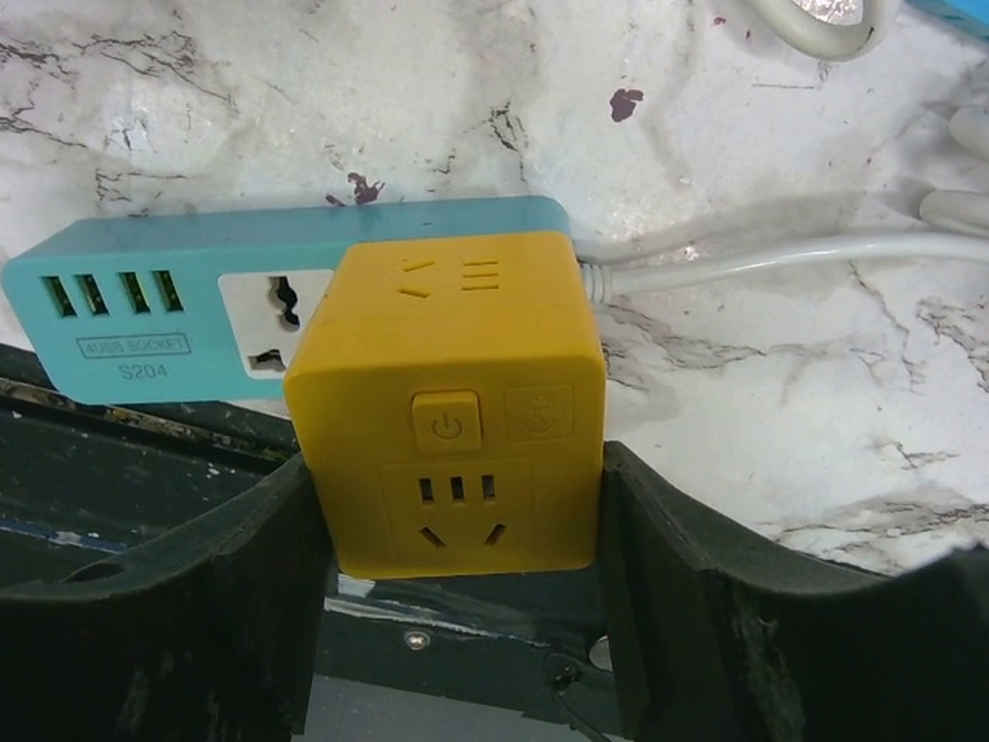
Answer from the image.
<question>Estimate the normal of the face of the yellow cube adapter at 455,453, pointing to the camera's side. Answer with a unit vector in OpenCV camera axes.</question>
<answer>(0.03, 0.49, -0.87)</answer>
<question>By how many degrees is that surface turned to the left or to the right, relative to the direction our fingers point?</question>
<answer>Right by 2 degrees</answer>
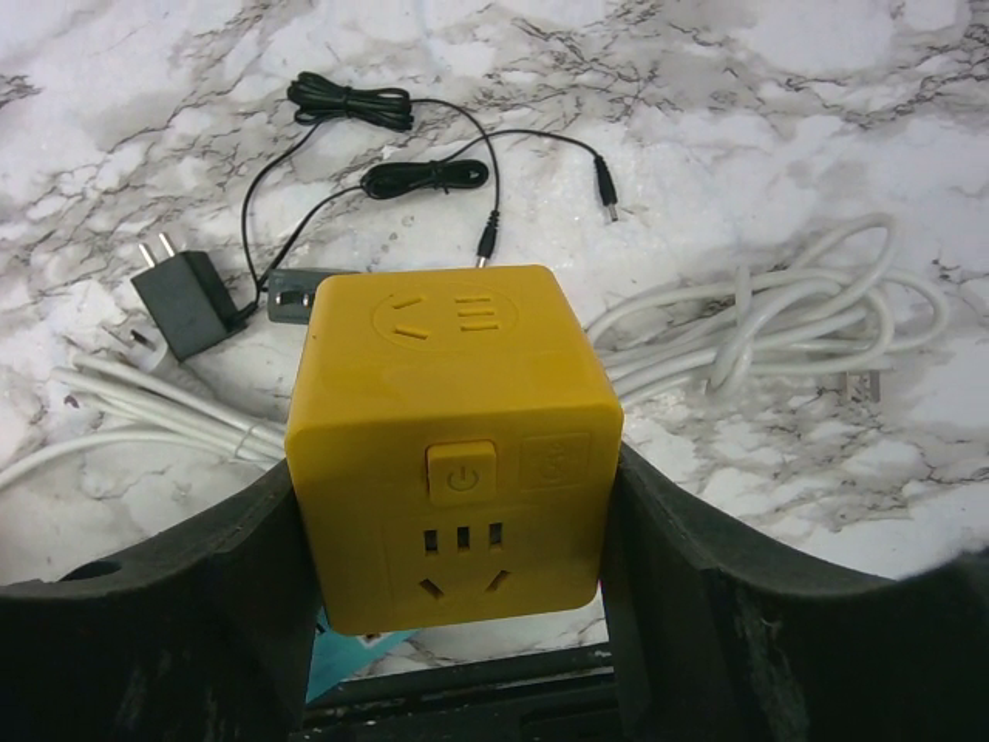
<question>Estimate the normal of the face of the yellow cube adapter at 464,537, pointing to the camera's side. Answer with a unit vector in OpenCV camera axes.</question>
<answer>(0.15, 0.52, -0.84)</answer>
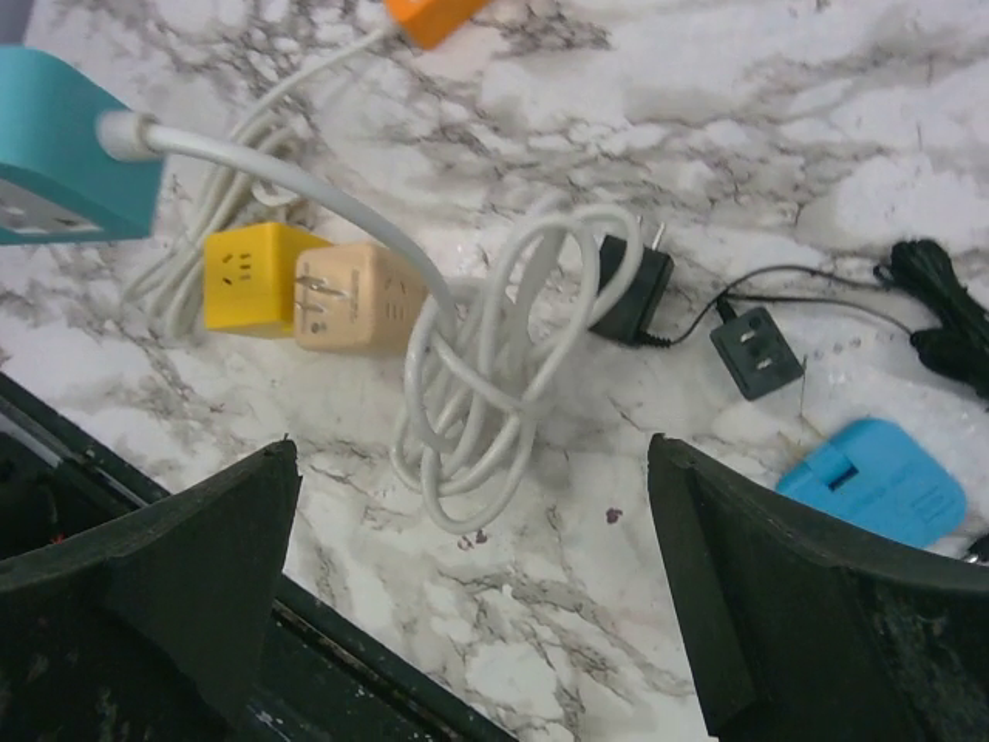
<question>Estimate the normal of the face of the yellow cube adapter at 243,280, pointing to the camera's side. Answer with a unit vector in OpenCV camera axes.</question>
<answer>(-0.40, -0.06, -0.92)</answer>
